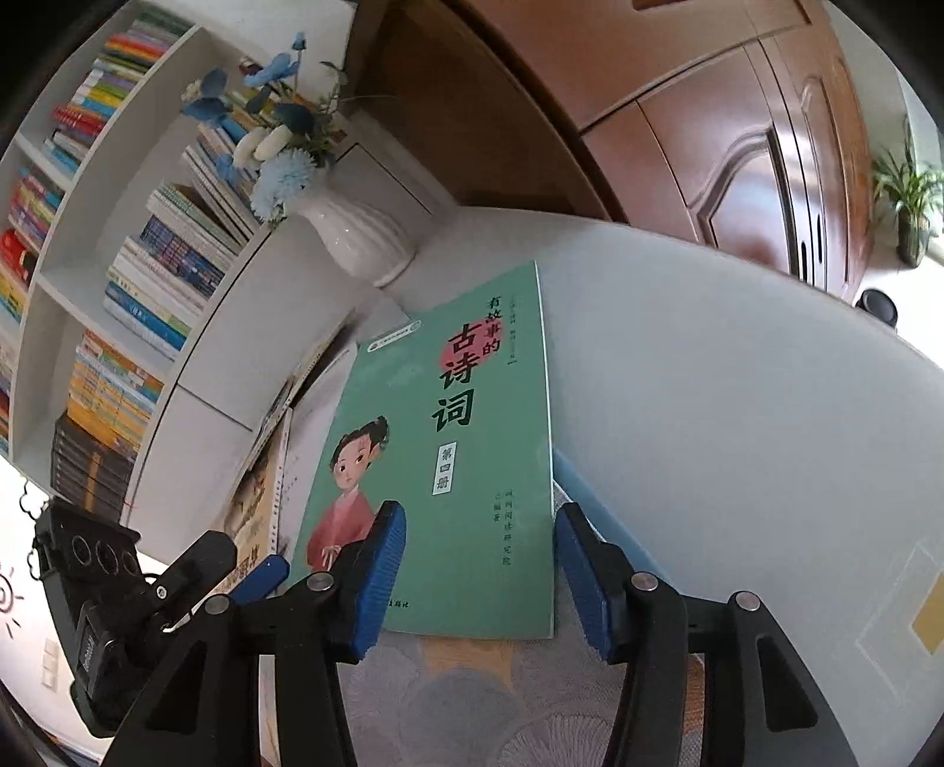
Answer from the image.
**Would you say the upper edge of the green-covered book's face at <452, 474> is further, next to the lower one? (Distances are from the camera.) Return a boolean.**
True

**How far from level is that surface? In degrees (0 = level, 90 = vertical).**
3 degrees.

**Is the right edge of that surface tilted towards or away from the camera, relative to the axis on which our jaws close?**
Towards.

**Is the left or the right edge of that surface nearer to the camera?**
Right.

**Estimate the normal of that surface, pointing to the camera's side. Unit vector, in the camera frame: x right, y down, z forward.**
[-0.54, -0.59, -0.60]

